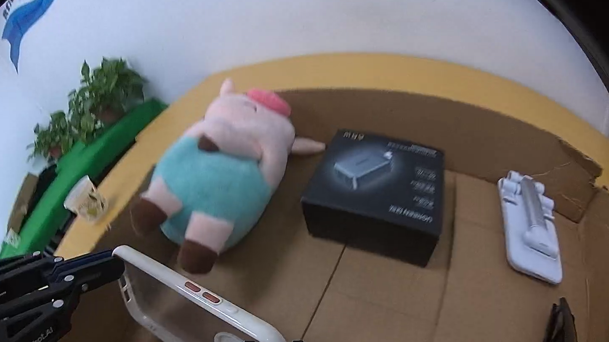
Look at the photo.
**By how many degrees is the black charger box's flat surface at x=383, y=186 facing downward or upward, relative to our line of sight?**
up by 45°

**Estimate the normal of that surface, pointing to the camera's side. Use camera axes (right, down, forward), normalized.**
x=-0.17, y=-0.73, z=-0.66

